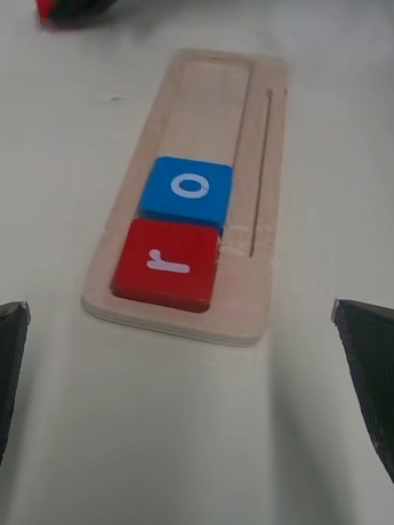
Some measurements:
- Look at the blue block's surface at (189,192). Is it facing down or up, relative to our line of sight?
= Up
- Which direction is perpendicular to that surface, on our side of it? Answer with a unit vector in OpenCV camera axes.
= [0.08, -0.60, -0.79]
